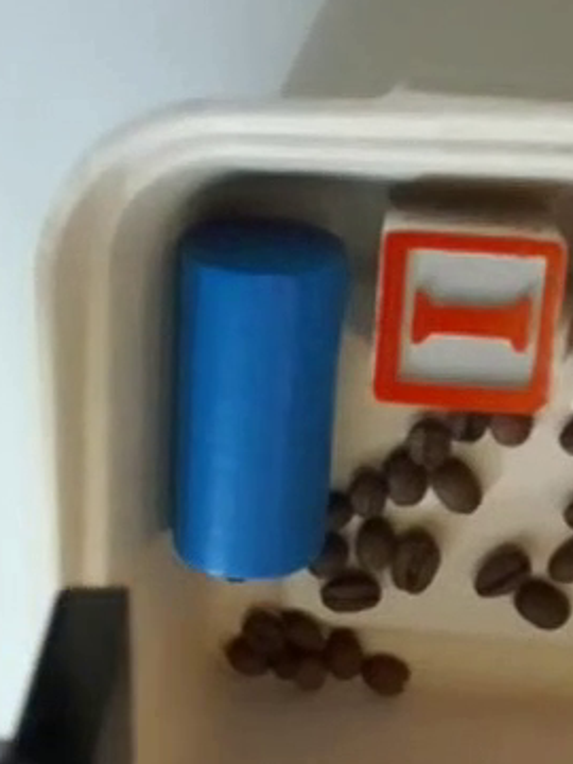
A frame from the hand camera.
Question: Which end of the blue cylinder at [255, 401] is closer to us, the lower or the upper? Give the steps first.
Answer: Ends: upper [269, 220]; lower [241, 579]
Axis, lower to upper (right, down, forward): (0.08, -0.92, -0.37)
Result: upper

